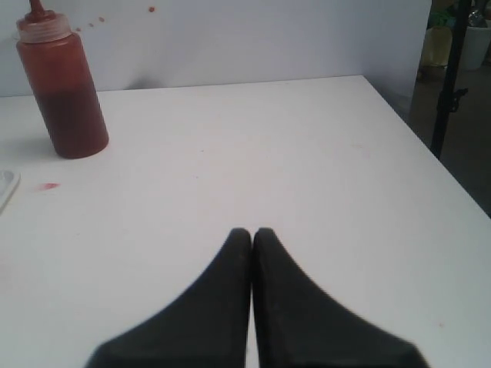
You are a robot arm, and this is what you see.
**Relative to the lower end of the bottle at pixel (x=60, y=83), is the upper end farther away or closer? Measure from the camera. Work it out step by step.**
Ends: upper (x=33, y=0); lower (x=86, y=156)
Axis, lower to upper (right, down, forward): [-0.05, -0.81, -0.59]
Result: Closer.

